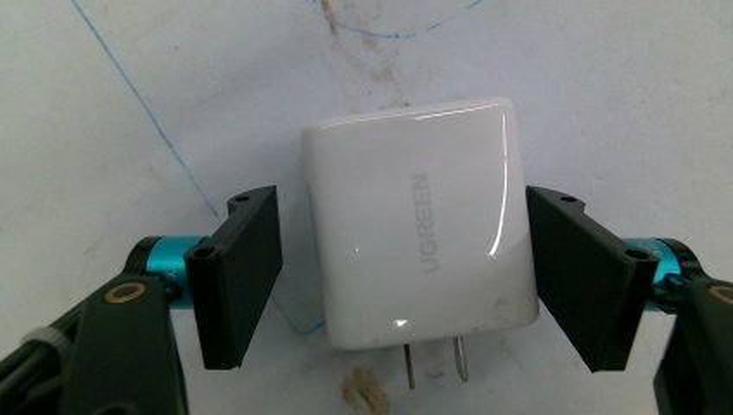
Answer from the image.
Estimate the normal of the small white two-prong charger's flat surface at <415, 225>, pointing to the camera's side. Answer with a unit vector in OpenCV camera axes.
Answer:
(-0.02, 0.02, -1.00)
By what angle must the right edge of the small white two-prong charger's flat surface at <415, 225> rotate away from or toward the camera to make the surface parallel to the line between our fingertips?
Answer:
Turn it 1° away from the camera.
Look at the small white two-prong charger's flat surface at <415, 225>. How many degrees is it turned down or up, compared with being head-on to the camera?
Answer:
4° down.
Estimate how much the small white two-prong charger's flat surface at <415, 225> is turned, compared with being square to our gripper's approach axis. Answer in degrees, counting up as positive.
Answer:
16
